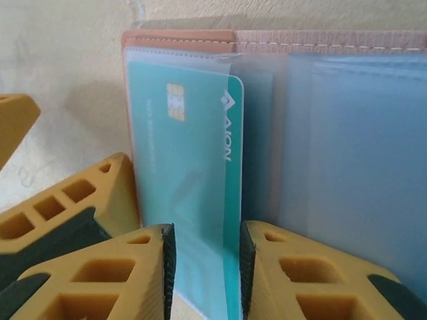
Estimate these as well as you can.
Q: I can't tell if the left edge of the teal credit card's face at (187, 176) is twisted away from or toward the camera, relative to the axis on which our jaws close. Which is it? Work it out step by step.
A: Normal (right, down, forward): (-0.70, 0.30, -0.64)
Line between the fingertips: (1.00, 0.00, 0.01)
Result: away from the camera
